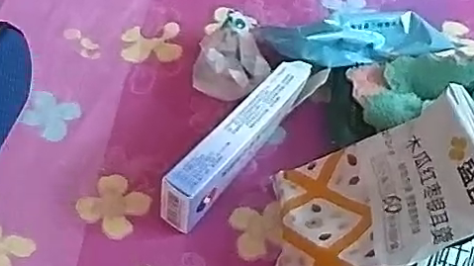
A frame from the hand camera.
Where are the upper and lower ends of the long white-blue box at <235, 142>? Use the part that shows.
<306, 61> and <163, 219>
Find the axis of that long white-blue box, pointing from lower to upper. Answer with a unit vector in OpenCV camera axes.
[0.59, -0.67, 0.46]
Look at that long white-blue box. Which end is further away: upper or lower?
upper
